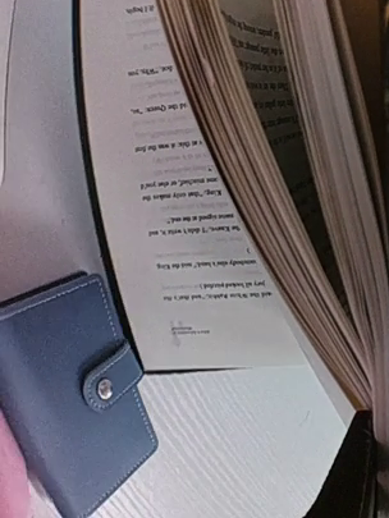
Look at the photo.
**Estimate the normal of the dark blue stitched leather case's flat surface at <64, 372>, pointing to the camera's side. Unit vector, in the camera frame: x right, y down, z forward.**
x=0.55, y=-0.07, z=-0.83

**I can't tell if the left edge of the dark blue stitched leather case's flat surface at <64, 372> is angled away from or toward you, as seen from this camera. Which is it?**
Toward

